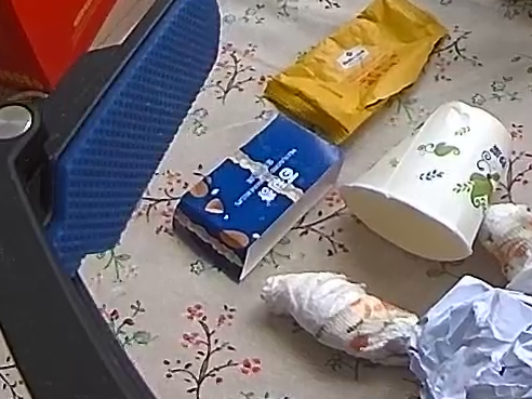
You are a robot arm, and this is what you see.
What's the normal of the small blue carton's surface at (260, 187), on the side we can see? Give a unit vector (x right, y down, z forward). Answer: (-0.17, -0.53, -0.83)
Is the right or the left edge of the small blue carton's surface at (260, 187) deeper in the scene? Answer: left
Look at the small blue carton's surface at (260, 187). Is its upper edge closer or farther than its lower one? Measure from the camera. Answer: farther
